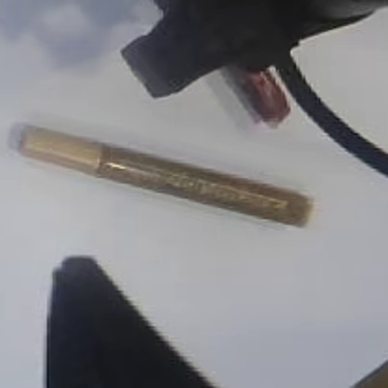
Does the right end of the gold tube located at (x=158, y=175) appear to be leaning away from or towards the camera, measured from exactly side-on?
away

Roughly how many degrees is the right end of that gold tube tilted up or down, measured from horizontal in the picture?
down by 14°

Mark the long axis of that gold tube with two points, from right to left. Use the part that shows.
(x=311, y=214) and (x=19, y=139)

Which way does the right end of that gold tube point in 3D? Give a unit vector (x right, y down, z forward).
[0.89, 0.22, 0.40]

